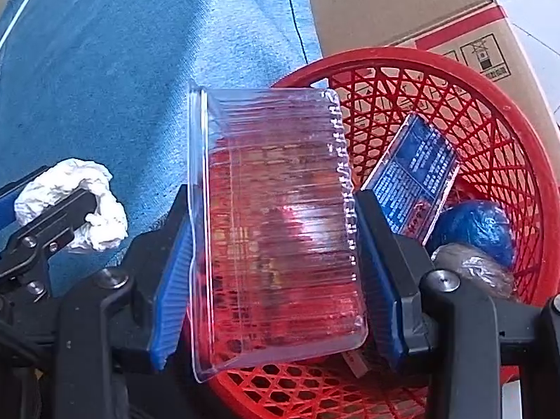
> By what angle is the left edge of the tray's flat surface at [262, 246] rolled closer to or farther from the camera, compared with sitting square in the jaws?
0°
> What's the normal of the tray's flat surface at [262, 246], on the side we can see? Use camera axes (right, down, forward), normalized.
[0.02, -0.19, -0.98]
